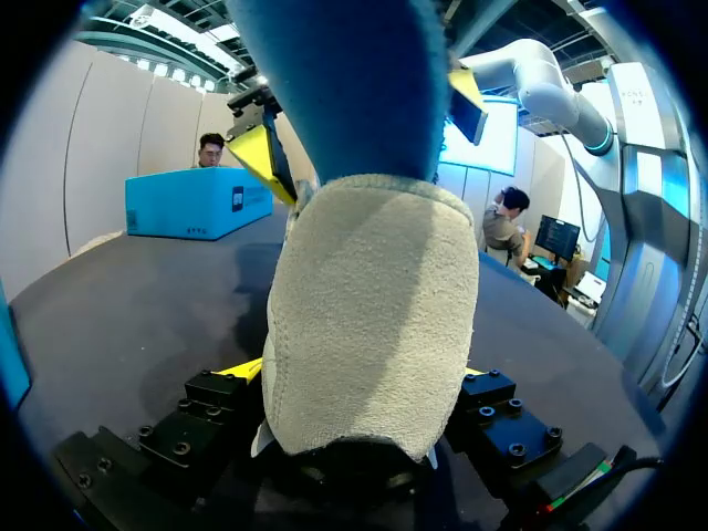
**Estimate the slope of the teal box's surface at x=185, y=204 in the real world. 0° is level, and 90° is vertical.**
89°

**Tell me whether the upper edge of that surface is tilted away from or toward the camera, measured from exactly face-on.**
Toward

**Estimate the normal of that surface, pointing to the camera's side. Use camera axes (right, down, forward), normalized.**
x=0.02, y=0.37, z=-0.93

